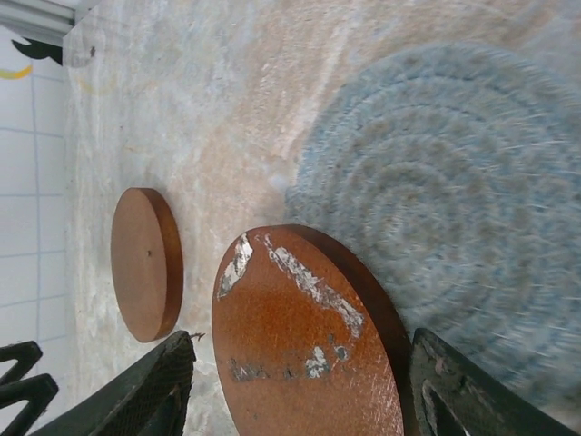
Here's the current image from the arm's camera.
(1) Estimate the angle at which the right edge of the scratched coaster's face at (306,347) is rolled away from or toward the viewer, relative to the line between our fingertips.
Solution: 48° toward the viewer
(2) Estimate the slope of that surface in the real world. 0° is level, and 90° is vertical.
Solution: 2°
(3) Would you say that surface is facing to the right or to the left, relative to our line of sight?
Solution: To the left
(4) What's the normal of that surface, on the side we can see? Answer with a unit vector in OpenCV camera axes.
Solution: [-0.77, 0.01, -0.64]
